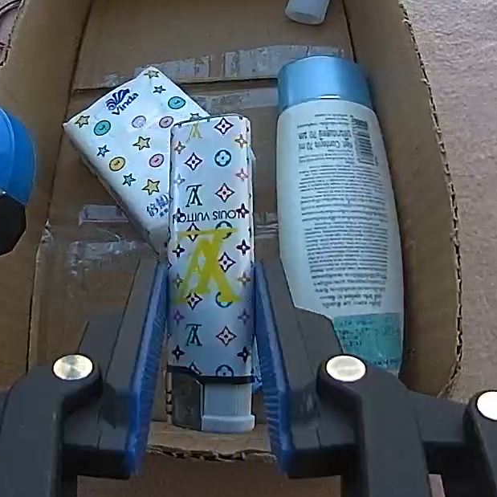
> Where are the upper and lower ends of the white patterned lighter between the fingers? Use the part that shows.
(214, 115) and (206, 432)
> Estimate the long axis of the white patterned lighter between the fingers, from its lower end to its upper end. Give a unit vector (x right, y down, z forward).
[0.00, -0.98, 0.19]
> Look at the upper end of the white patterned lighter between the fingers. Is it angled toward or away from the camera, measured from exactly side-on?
away
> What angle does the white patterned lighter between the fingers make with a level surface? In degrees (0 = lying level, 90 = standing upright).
7 deg
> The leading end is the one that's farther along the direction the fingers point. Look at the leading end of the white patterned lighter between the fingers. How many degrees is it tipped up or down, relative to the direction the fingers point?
up by 53 deg
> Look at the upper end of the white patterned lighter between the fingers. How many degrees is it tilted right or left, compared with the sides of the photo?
right by 1 deg
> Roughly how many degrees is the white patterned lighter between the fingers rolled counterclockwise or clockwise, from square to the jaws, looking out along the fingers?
clockwise by 2 deg
